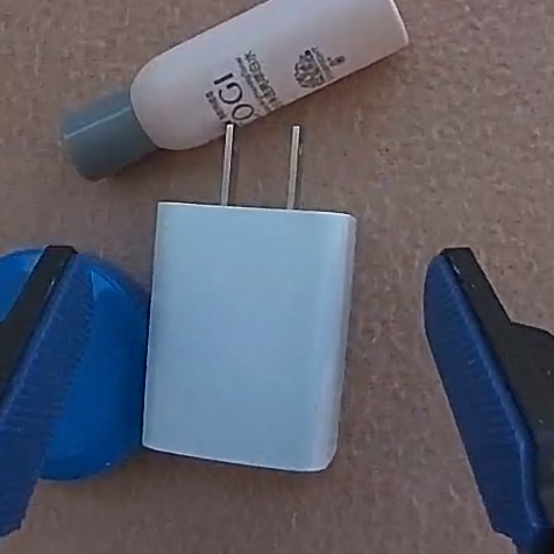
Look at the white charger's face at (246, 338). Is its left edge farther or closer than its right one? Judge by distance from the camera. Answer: farther
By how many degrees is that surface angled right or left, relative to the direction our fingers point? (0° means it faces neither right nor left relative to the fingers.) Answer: 14° left
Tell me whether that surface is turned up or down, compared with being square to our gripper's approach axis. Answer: up
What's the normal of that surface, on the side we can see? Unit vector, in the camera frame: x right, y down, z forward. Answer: (-0.17, 0.03, -0.98)
